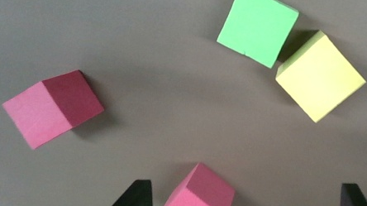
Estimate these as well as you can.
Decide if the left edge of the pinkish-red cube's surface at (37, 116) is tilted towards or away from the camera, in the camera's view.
Away from the camera

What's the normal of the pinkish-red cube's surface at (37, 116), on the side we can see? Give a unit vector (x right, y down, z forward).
x=-0.34, y=0.30, z=-0.89

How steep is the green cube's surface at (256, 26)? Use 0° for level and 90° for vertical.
1°

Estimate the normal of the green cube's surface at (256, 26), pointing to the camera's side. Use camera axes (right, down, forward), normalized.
x=-0.33, y=0.29, z=-0.90

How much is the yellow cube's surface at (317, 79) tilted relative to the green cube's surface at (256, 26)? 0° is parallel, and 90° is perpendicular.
1°

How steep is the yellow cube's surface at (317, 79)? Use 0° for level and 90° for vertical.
1°

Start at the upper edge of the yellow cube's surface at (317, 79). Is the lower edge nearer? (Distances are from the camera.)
No

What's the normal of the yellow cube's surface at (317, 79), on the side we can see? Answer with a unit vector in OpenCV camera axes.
x=-0.33, y=0.31, z=-0.89

